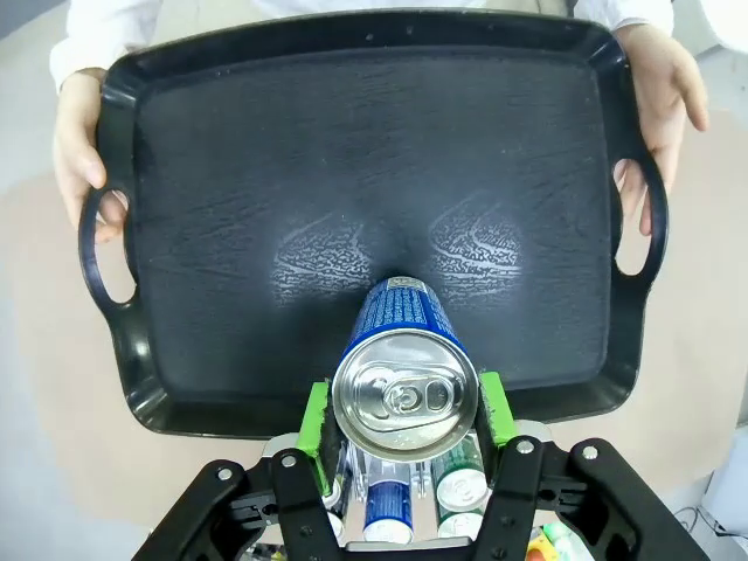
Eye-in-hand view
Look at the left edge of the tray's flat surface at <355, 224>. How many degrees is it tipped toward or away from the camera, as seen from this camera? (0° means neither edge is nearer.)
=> away by 4°
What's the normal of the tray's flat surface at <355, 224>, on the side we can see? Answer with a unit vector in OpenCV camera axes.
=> (-0.04, 0.18, -0.98)
